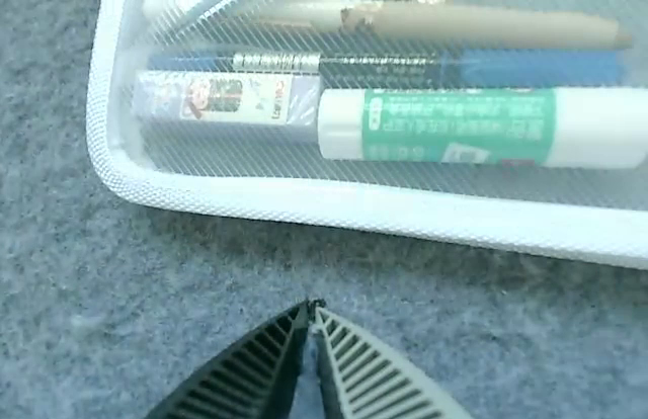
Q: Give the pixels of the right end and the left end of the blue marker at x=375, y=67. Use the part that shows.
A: x=623, y=76 and x=147, y=59
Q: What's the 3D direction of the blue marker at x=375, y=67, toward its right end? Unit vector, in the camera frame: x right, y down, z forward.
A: [0.96, 0.11, -0.26]
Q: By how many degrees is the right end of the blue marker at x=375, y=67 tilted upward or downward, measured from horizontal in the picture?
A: 2 degrees down
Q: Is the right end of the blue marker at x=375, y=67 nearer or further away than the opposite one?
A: nearer
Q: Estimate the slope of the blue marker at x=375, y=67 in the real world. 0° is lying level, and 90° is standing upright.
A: 1 degree
